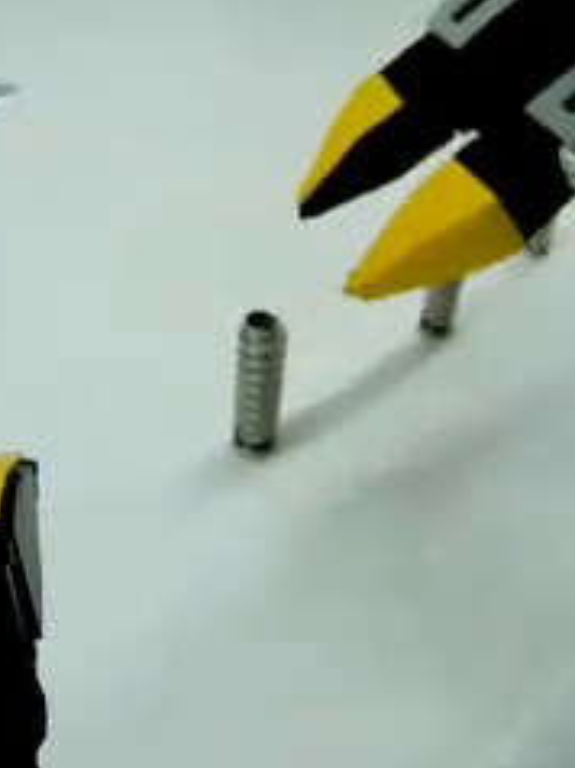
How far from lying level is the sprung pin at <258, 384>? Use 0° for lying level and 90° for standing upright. 89 deg
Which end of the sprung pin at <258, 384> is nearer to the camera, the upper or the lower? upper
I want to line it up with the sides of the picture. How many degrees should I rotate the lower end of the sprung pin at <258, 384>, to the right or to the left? turn it right by 4 deg
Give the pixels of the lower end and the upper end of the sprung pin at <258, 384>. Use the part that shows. <253, 456> and <264, 311>
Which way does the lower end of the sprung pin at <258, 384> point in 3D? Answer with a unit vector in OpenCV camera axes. x=-0.08, y=0.72, z=0.69
